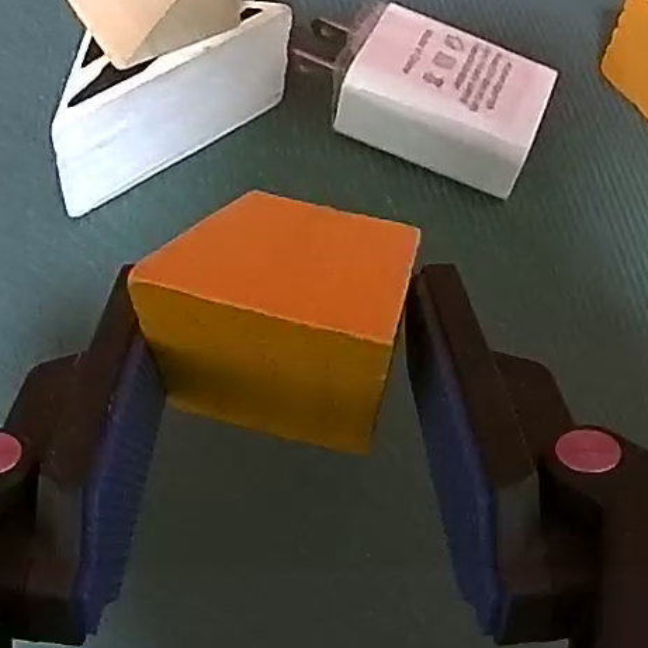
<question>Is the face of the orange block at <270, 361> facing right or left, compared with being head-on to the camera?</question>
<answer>left</answer>
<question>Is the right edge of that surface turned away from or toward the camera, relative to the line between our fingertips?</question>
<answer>toward</answer>
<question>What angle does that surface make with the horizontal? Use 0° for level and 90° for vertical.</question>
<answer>77°</answer>
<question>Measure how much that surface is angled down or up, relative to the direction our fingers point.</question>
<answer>down by 16°</answer>
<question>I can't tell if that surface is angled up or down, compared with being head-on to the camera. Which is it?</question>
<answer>down</answer>
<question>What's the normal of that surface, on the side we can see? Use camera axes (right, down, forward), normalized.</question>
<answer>[-0.19, 0.73, -0.66]</answer>
